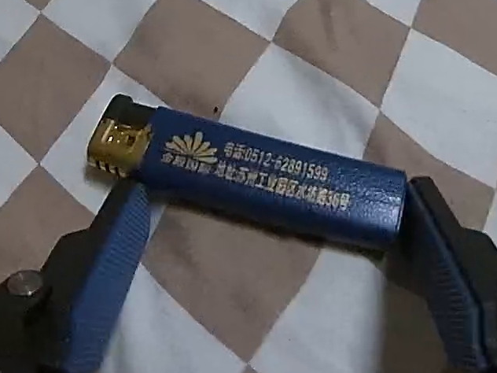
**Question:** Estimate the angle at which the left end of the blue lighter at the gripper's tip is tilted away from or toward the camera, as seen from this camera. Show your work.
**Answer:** Ends: left 93,125; right 401,217
Axis, right to left (right, down, forward): (-0.95, -0.29, 0.16)
Result: away from the camera by 11°

